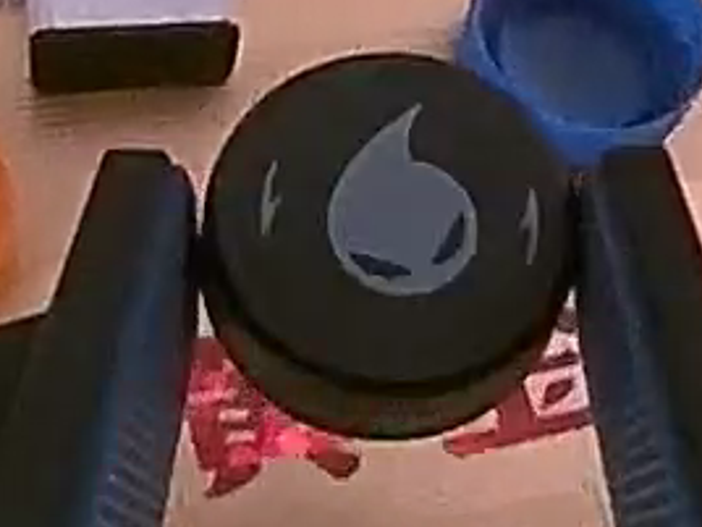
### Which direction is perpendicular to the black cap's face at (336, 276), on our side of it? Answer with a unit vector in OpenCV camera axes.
x=0.00, y=-0.33, z=-0.94

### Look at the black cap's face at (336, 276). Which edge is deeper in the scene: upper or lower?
the upper edge

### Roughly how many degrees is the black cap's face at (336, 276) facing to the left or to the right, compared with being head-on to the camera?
0°

